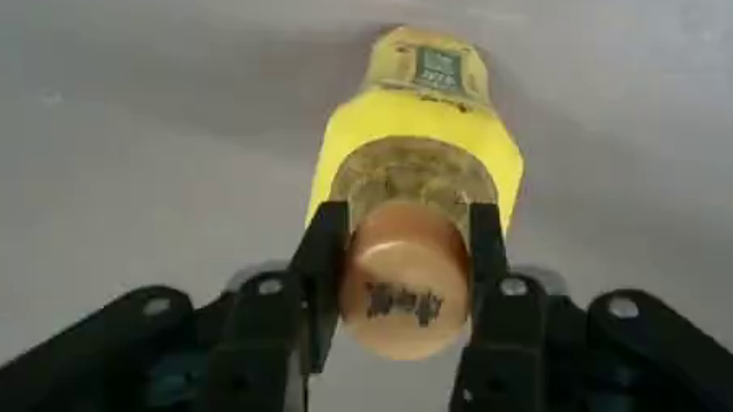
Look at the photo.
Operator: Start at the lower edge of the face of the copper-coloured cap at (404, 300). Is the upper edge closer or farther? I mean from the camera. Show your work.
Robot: Normal (right, down, forward): [-0.05, 0.34, -0.94]
Result: closer
